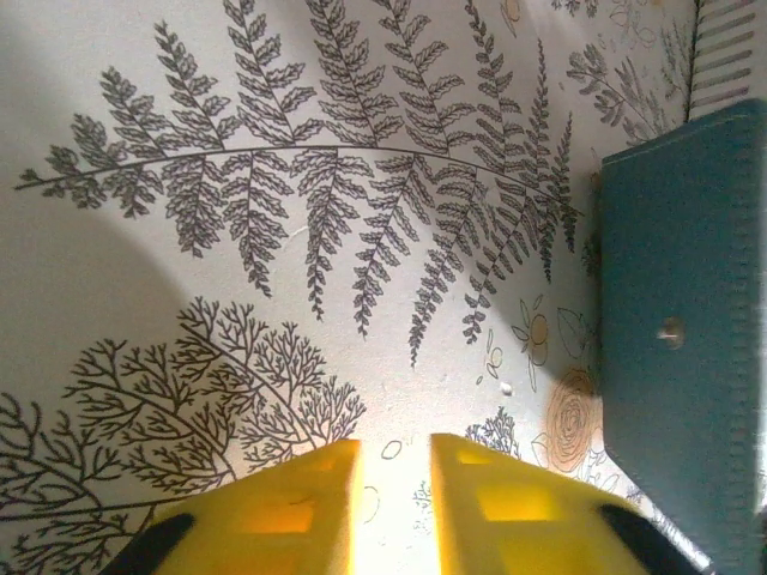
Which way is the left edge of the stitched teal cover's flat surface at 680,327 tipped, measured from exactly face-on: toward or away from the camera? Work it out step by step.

Normal (right, down, forward): x=-1.00, y=0.04, z=0.06
Result: away from the camera

